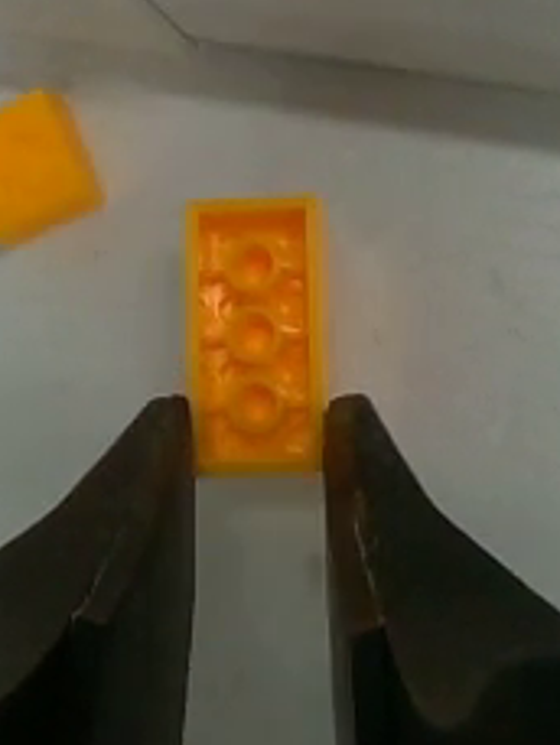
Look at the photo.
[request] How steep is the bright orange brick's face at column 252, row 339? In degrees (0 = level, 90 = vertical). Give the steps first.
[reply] Normal (right, down, forward): (0.02, -0.20, -0.98)
Up: (-0.25, -0.04, -0.97)
Result: 18 degrees.
